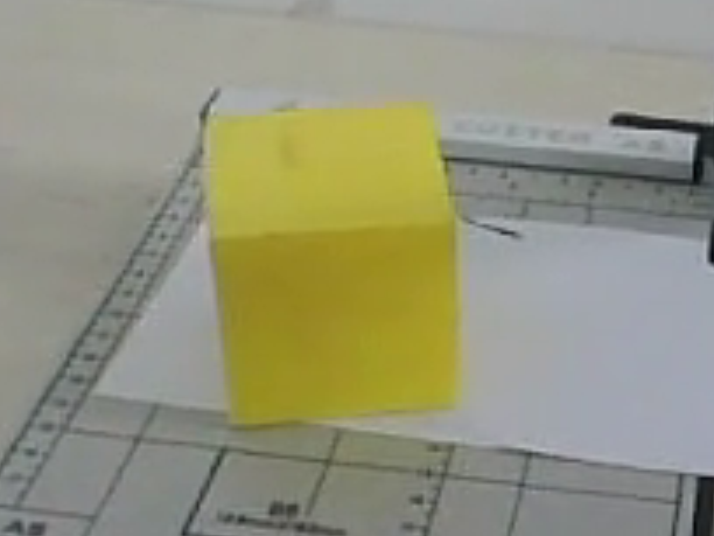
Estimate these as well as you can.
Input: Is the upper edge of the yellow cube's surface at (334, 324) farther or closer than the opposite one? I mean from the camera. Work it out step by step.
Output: Normal (right, down, forward): (0.11, 0.57, -0.82)
Result: Closer.
